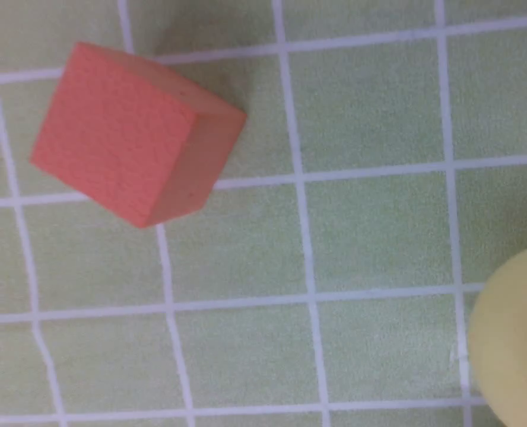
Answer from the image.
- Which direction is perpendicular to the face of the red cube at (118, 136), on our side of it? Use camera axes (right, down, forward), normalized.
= [-0.27, 0.19, -0.94]
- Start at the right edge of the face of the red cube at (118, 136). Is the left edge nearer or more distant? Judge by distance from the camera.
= More distant.
